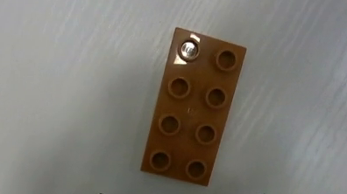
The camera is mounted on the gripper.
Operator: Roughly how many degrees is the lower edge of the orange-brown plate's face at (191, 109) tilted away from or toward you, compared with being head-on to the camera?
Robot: 4 deg away.
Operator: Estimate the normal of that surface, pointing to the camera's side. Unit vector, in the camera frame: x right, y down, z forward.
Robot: [-0.03, 0.03, -1.00]
